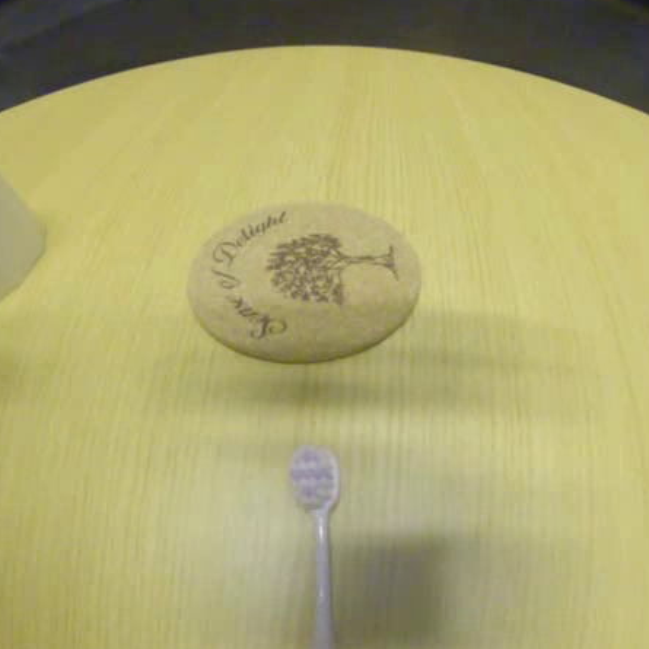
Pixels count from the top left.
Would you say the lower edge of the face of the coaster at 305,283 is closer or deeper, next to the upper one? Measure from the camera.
closer
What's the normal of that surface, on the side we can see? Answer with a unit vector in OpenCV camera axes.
x=0.02, y=-0.53, z=-0.85
